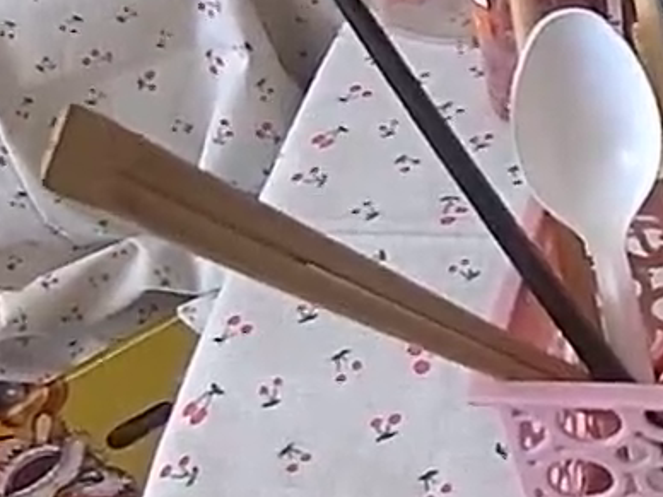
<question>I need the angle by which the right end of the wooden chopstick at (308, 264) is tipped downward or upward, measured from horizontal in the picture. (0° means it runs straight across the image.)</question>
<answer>25° down</answer>
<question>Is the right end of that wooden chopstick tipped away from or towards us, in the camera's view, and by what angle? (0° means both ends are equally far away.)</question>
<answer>47° away</answer>
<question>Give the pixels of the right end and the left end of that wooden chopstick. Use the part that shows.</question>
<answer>(572, 384) and (51, 138)</answer>
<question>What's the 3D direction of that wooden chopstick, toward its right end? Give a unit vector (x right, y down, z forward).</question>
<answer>x=0.65, y=0.32, z=0.69</answer>
